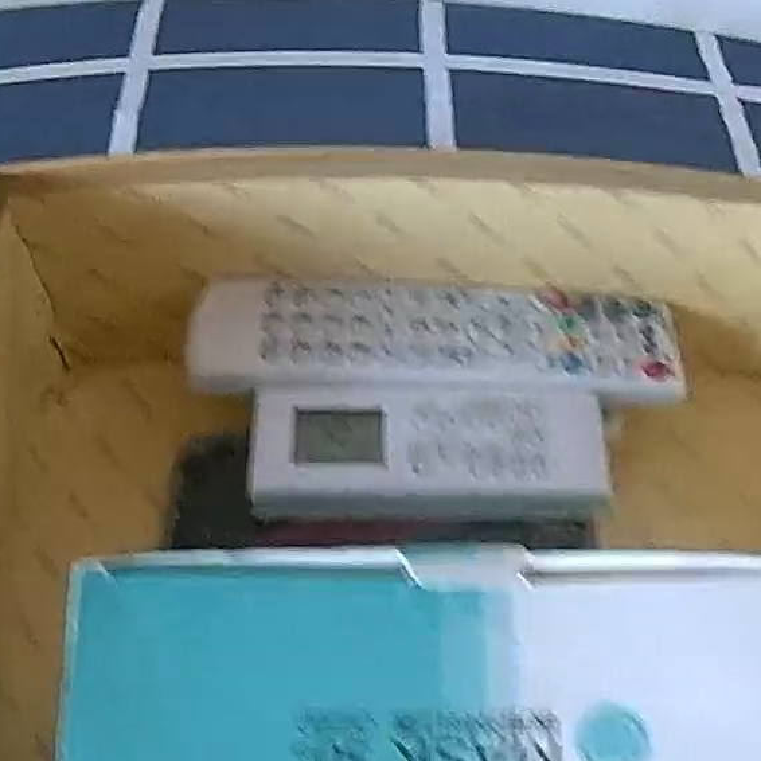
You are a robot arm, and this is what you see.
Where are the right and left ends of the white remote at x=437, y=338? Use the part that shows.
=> x=688, y=349 and x=187, y=338
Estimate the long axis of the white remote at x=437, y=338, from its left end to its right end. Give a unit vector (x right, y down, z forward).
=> [1.00, 0.01, 0.06]
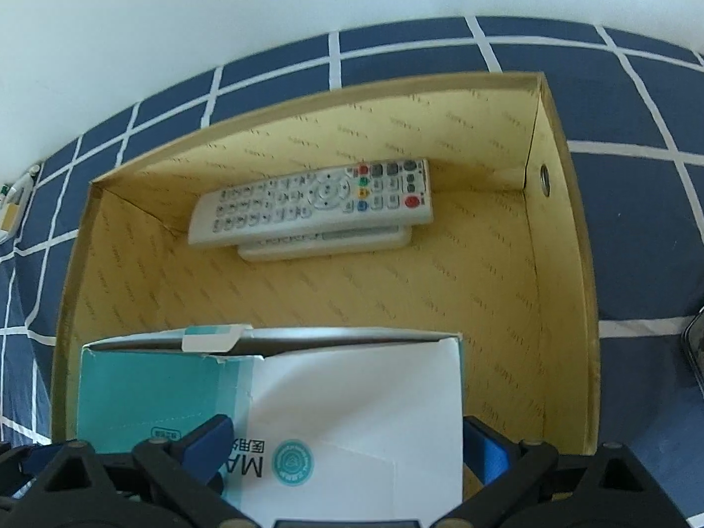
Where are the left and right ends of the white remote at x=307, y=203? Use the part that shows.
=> x=186, y=228 and x=430, y=188
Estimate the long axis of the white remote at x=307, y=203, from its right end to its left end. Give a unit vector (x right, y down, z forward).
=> [-0.97, 0.10, 0.22]
